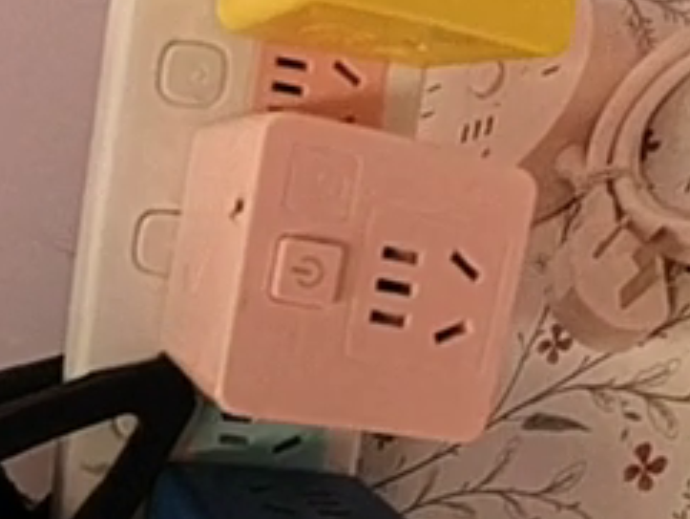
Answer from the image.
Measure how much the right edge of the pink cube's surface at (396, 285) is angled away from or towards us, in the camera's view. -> 22 degrees away from us
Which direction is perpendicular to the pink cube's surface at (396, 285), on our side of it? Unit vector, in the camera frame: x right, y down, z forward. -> x=0.33, y=0.08, z=-0.94
